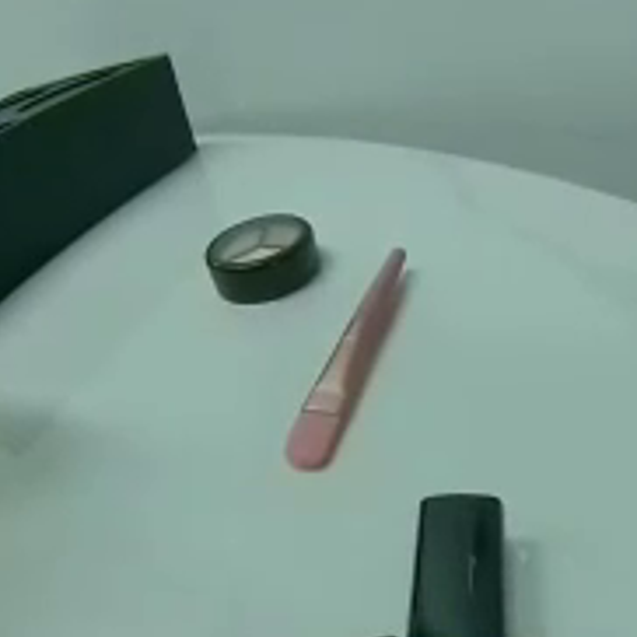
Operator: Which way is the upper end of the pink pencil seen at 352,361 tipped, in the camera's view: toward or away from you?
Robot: away
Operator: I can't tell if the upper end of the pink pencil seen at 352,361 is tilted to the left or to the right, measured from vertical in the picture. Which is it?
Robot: right
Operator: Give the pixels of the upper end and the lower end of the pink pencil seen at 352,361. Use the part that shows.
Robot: 406,253 and 299,471
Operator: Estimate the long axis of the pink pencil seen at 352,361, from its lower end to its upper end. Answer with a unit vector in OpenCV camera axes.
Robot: x=0.38, y=-0.63, z=0.67
